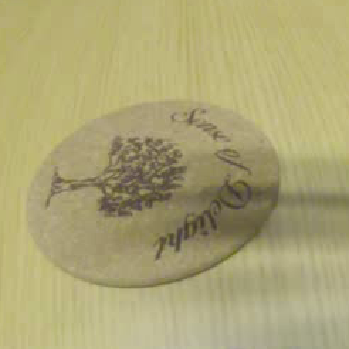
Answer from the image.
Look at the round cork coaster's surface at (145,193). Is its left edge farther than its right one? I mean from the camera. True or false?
True
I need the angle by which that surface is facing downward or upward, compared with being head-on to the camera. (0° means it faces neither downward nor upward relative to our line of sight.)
Upward by 34 deg
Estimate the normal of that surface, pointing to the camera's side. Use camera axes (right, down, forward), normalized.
[-0.13, -0.59, -0.80]
